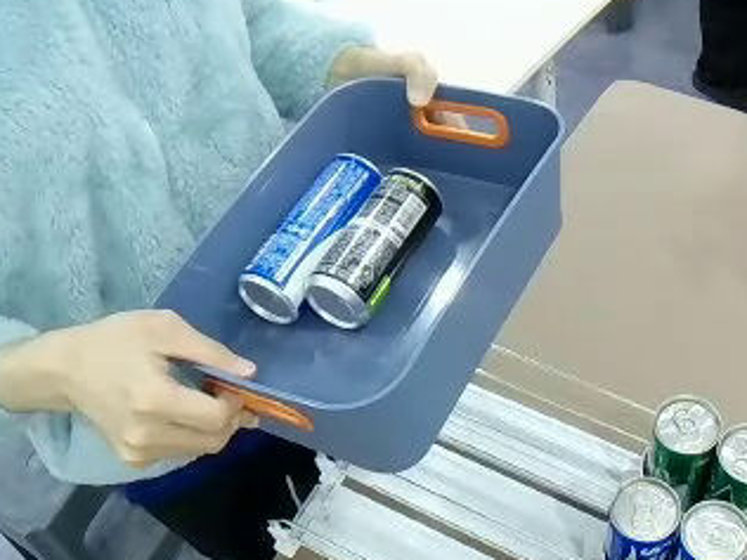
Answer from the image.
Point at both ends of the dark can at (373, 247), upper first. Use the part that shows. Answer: (424, 177) and (324, 318)
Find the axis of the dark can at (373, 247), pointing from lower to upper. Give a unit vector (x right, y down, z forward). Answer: x=0.48, y=-0.72, z=0.49
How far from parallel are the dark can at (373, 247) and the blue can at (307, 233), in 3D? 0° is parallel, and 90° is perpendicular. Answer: 2°
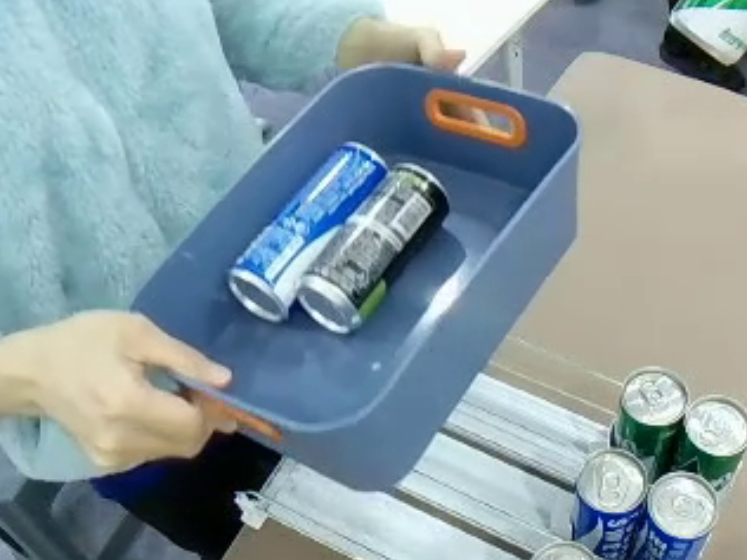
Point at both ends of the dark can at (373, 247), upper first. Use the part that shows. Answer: (432, 176) and (315, 319)
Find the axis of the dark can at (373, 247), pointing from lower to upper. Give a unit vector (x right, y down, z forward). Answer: x=0.57, y=-0.72, z=0.39
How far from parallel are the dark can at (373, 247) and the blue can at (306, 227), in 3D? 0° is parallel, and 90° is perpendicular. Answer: 3°
